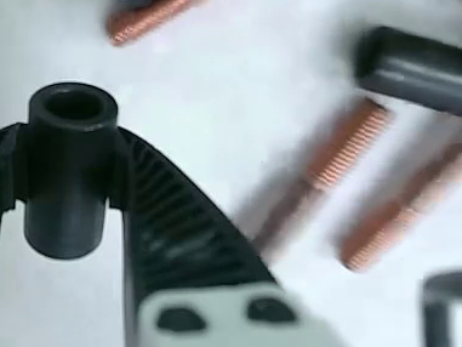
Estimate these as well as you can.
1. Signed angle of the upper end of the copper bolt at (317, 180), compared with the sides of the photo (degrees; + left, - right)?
-38
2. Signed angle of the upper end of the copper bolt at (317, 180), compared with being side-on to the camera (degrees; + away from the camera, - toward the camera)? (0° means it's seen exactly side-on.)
-18
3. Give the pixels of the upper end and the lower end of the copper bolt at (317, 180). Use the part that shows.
(377, 103) and (259, 254)
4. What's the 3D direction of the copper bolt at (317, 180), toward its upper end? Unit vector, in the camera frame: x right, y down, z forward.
[0.54, -0.75, -0.38]
